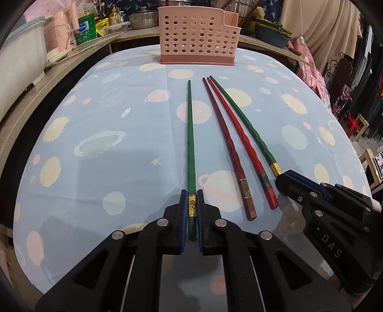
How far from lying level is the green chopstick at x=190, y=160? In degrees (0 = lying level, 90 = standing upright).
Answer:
1 degree
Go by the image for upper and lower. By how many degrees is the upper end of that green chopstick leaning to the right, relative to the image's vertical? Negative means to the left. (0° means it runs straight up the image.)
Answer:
-1
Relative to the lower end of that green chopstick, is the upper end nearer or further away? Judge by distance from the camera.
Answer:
Further away
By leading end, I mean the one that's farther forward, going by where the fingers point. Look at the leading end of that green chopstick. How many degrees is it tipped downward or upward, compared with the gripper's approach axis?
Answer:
Up by 40 degrees
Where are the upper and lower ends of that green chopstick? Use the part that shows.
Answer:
x=189, y=80 and x=192, y=240
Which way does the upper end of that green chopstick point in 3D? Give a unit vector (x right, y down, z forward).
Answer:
[-0.02, -0.83, 0.56]
